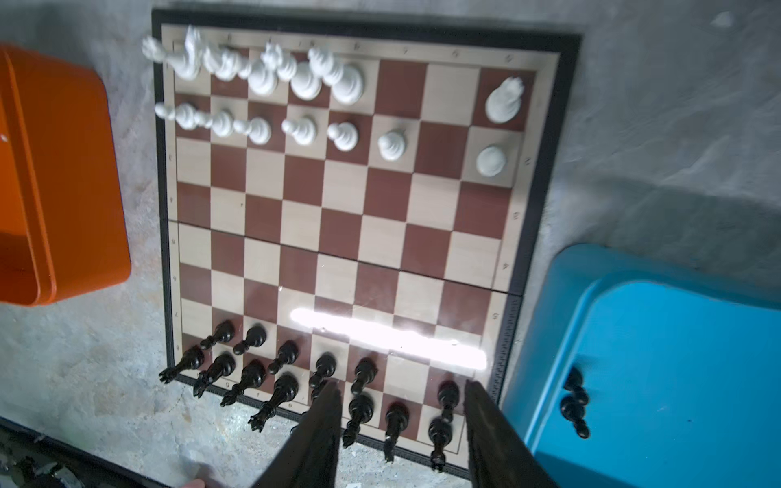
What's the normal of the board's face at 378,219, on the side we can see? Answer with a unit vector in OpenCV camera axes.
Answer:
x=-0.24, y=0.18, z=-0.95
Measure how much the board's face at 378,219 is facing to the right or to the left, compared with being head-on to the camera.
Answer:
left by 16°
